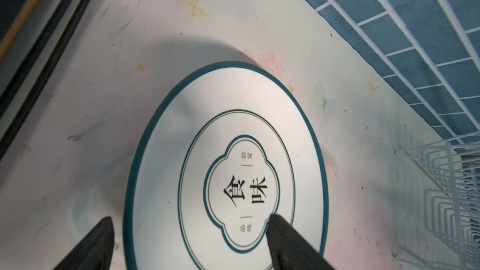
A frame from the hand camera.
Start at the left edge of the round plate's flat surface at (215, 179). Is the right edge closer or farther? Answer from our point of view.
Farther.
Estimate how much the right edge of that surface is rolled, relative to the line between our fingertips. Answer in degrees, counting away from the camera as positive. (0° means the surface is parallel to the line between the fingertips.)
29
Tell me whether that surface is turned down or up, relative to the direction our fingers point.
Up.
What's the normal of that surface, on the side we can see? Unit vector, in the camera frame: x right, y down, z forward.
(0.69, -0.04, -0.73)
